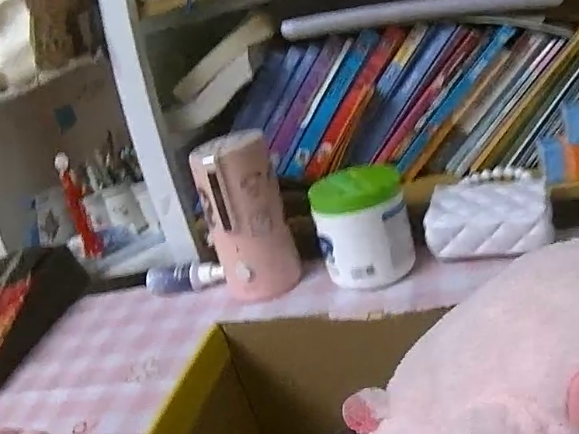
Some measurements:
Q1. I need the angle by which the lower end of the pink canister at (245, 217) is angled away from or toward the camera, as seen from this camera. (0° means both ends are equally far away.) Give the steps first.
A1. Ends: lower (270, 298); upper (224, 135)
Axis, upper to lower (right, down, forward): x=0.25, y=0.91, z=0.31
Result: 17° away

